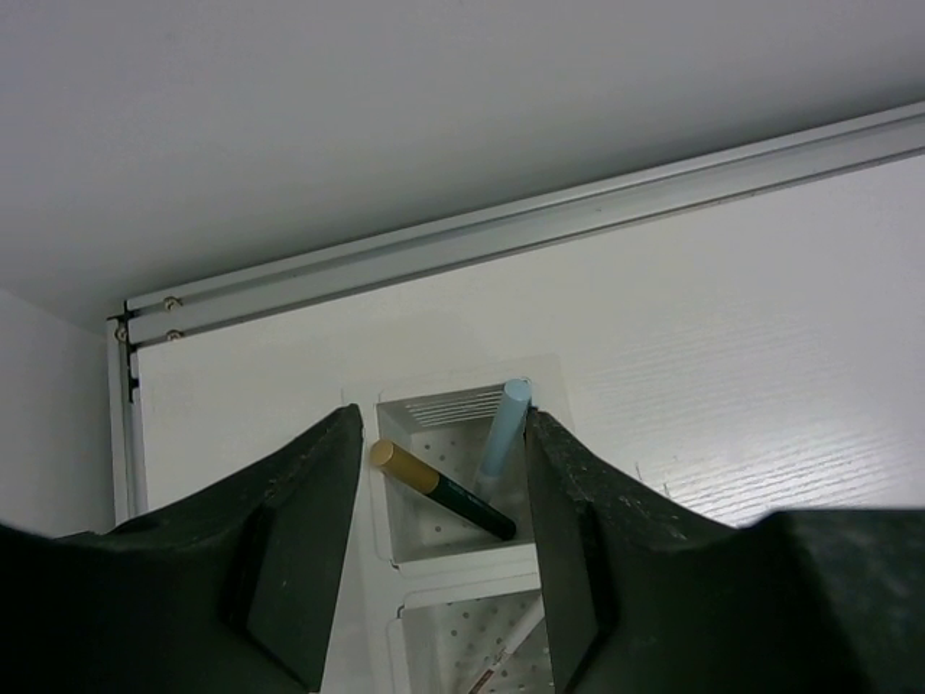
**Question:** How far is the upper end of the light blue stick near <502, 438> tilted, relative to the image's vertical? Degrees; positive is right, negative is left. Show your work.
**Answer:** Ends: upper <523, 379>; lower <480, 498>
Result: 20

